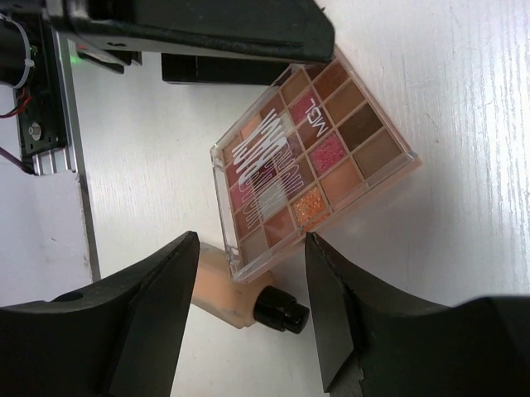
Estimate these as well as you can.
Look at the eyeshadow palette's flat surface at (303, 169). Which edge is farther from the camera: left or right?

Left.

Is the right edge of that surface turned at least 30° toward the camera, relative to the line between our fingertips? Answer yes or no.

Yes.

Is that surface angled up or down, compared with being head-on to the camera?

Up.

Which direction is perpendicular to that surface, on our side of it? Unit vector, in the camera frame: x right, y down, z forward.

x=-0.66, y=-0.27, z=-0.71

